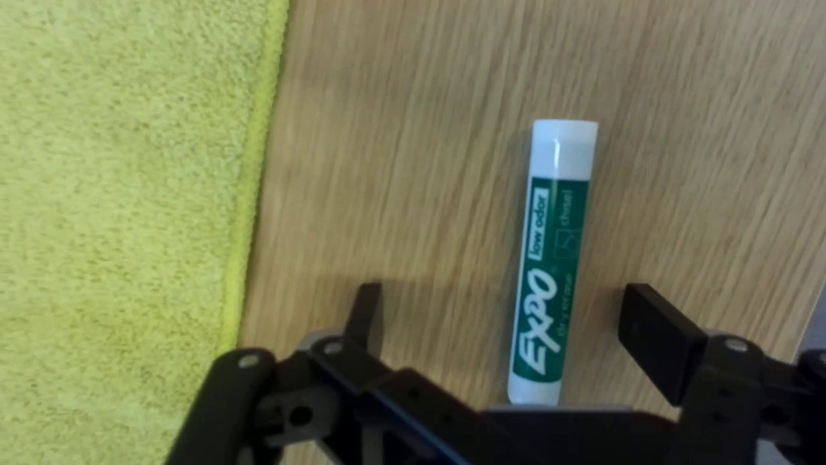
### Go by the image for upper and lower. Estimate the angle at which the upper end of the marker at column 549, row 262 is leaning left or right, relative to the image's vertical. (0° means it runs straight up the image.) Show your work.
Ends: upper column 563, row 119; lower column 534, row 408
Result: 6° right.

